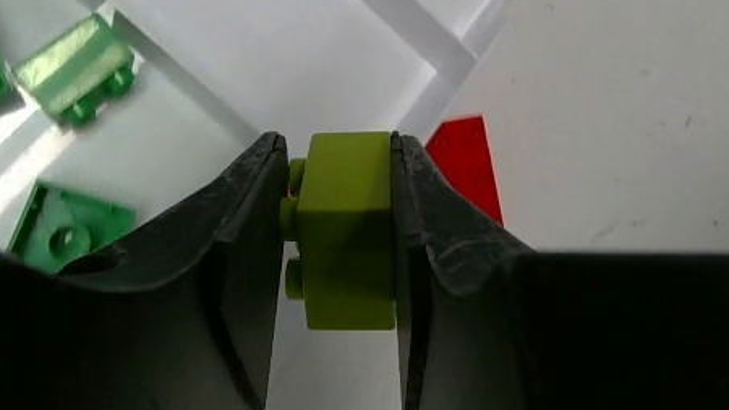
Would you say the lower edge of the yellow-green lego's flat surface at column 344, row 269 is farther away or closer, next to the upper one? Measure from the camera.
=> farther away
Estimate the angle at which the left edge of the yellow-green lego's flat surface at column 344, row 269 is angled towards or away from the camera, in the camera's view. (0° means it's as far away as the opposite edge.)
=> away from the camera by 1 degree
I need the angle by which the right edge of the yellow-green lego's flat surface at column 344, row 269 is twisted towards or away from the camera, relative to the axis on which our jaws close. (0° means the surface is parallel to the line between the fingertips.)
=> away from the camera by 1 degree
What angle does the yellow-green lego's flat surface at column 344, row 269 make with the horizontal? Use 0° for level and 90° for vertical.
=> 40 degrees
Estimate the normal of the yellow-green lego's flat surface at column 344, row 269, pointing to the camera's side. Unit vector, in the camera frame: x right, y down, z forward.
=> [0.01, 0.58, -0.81]
